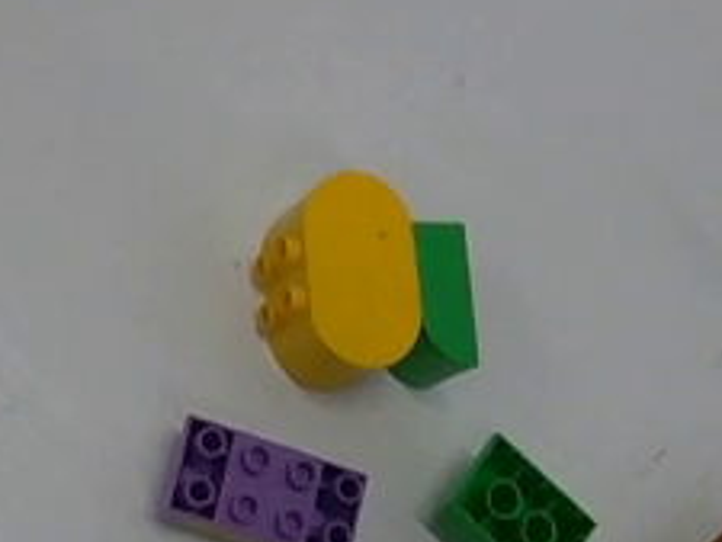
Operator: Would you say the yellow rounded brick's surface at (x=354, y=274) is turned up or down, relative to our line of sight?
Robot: Up.
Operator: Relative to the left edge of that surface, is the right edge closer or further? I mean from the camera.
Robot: Further.
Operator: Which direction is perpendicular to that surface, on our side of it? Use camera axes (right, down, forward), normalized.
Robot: [0.46, -0.31, -0.83]
